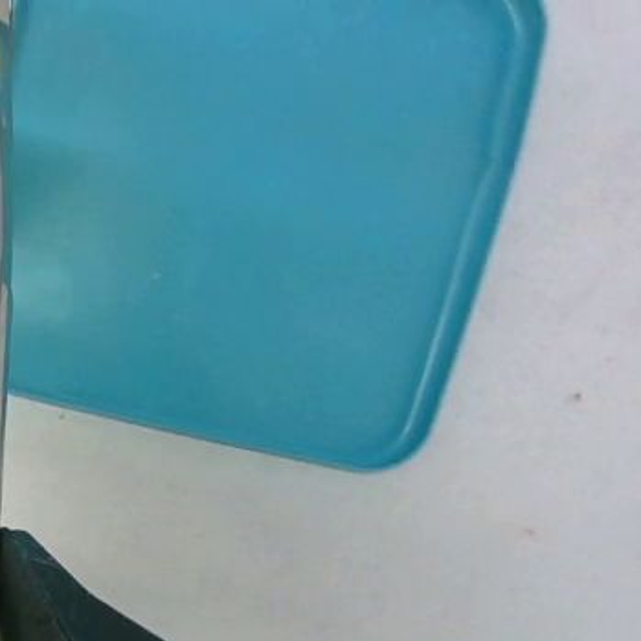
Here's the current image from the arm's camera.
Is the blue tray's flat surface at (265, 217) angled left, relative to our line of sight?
No.

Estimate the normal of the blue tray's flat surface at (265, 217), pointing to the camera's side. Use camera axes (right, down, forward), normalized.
x=0.37, y=-0.05, z=-0.93

